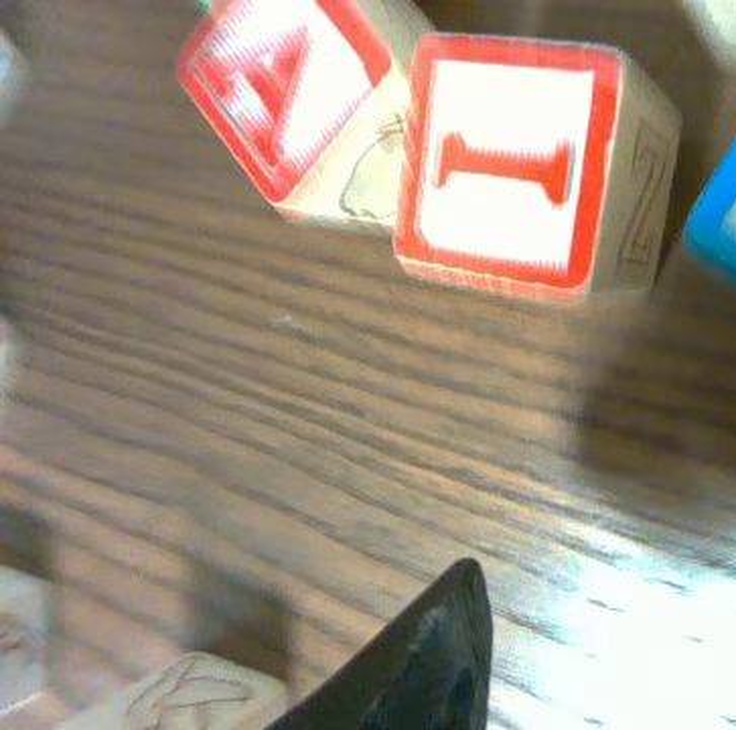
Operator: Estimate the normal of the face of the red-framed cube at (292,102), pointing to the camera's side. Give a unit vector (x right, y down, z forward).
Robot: [-0.64, 0.10, -0.76]
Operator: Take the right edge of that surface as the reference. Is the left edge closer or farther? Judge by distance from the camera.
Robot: Farther.
